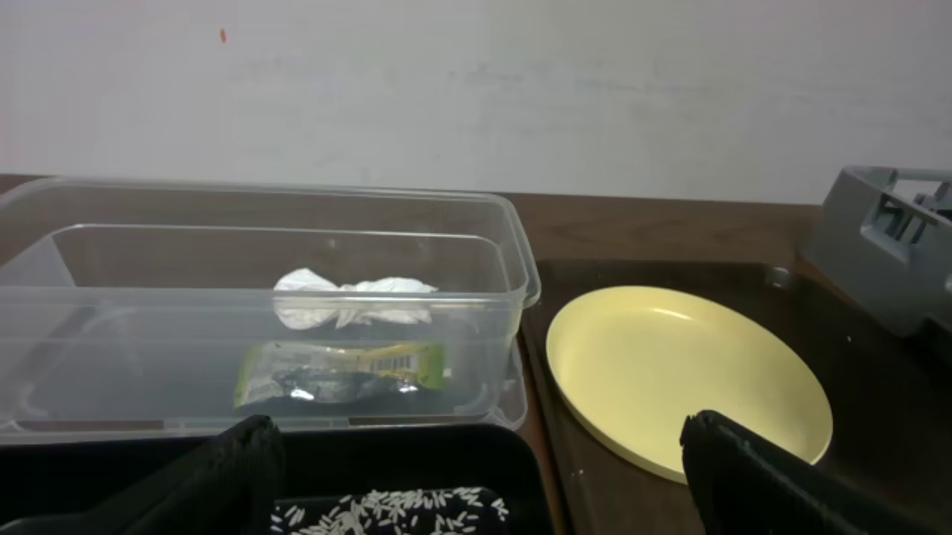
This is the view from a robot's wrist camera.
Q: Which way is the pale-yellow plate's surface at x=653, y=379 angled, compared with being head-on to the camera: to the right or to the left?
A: To the right
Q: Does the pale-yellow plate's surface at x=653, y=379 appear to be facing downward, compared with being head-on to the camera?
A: No
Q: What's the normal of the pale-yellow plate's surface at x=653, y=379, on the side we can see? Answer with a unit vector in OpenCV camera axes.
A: (0.08, -0.83, -0.56)
